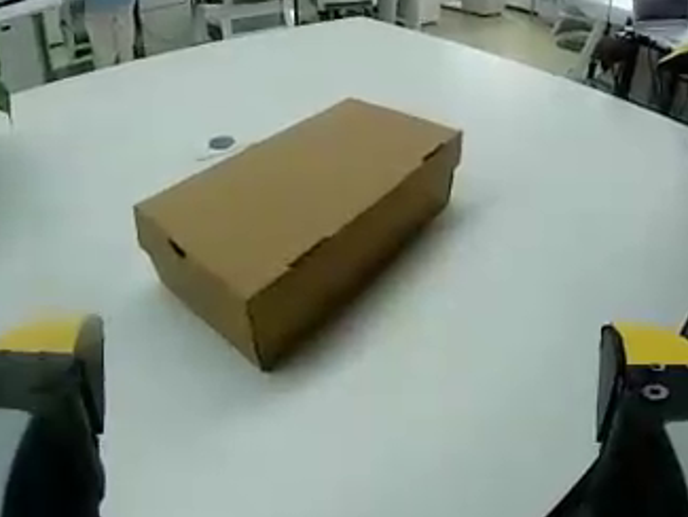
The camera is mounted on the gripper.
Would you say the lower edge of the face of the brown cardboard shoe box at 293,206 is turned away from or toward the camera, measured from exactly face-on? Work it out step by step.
Normal (right, down, forward): [-0.02, -0.73, -0.69]
Result: Toward
